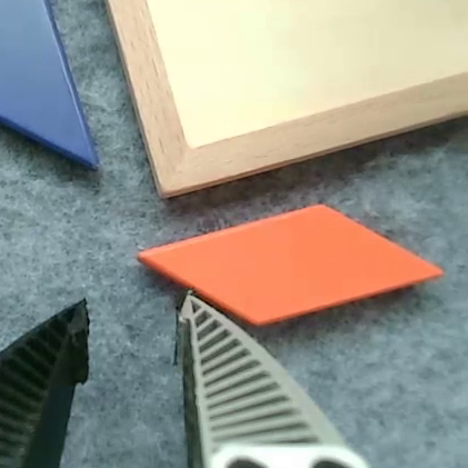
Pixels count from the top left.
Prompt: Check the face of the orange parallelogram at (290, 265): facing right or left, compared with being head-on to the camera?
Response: Right.

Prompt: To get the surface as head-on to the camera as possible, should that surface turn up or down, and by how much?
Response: Turn it down by 5°.

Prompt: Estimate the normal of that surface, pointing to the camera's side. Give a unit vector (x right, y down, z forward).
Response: [0.21, -0.14, -0.97]

